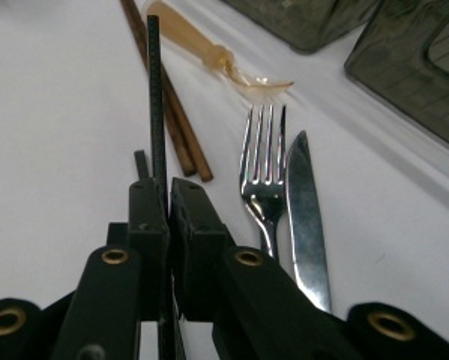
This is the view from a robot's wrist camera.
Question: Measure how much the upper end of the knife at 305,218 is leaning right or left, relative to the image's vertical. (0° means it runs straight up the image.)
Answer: left by 7 deg

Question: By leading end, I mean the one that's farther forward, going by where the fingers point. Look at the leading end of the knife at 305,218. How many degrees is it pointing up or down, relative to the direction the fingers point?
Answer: up by 43 deg

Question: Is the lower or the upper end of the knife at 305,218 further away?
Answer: upper

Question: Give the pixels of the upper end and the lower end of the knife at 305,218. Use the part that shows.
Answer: 294,132 and 316,311

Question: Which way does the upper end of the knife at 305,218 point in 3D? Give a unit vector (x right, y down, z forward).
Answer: [0.01, -0.86, 0.51]

